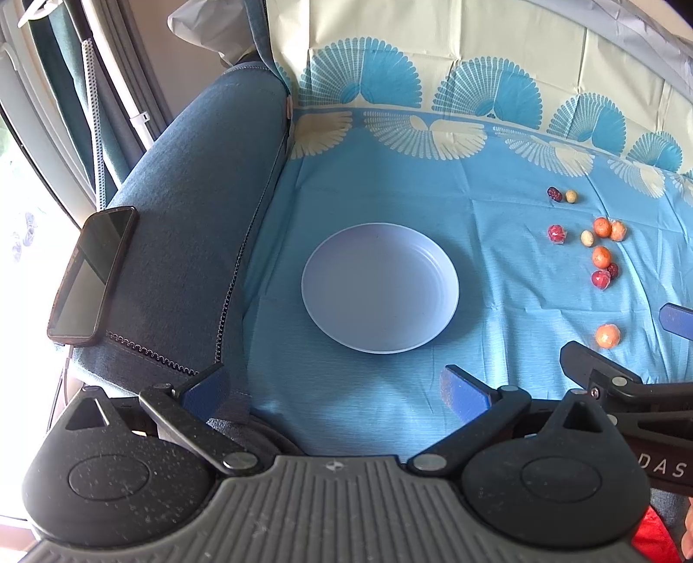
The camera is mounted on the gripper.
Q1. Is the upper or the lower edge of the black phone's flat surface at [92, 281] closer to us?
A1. the lower edge

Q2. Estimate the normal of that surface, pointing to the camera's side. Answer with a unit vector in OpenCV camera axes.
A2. x=0.11, y=-0.54, z=-0.84

